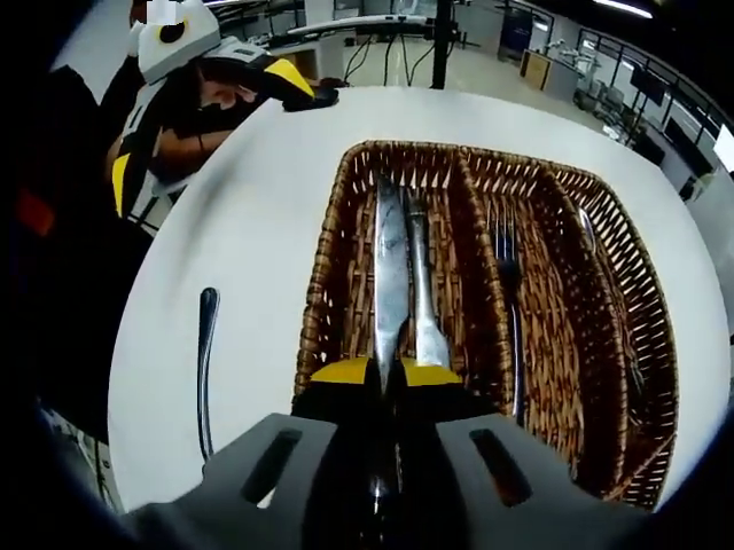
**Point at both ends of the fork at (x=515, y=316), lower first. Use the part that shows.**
(x=515, y=426) and (x=495, y=206)

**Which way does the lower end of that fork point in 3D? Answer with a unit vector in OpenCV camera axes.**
[-0.15, 0.87, -0.47]

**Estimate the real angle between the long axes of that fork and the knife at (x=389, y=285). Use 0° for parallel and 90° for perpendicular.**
7°.

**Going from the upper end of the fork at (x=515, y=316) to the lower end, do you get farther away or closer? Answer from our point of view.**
Closer.

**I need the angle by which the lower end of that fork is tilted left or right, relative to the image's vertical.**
Right by 5°.

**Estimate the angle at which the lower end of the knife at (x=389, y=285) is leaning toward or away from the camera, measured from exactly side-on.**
Toward by 28°.

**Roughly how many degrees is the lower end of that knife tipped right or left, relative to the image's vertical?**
Left by 1°.

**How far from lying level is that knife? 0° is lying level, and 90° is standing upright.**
5°.

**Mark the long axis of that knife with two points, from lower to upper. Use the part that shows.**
(x=386, y=394) and (x=391, y=174)

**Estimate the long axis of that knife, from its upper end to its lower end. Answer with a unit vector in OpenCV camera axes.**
[-0.06, 0.91, -0.41]

